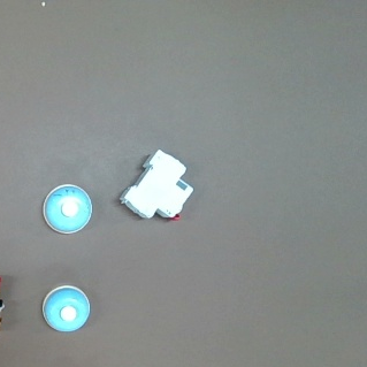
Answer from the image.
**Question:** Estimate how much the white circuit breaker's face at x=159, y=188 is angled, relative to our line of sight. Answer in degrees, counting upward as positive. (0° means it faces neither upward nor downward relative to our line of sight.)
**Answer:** 3

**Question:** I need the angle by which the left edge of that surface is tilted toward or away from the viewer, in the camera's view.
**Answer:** 15 degrees toward the viewer

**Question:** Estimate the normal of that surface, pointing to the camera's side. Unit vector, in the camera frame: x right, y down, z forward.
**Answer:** (0.30, -0.06, -0.95)

